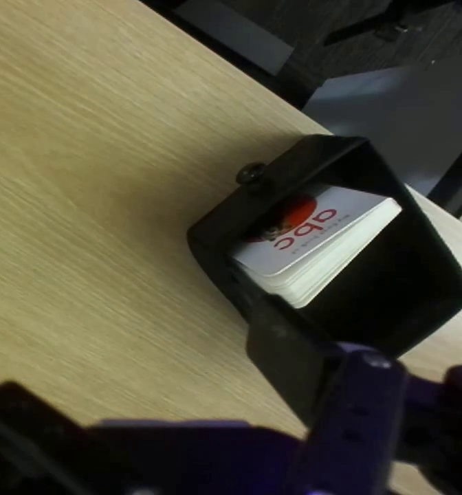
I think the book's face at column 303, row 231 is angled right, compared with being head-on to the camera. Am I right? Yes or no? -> no
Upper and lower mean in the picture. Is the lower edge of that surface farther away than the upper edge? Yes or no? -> no
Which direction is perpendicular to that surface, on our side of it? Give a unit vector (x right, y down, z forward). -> x=-0.46, y=-0.75, z=-0.47
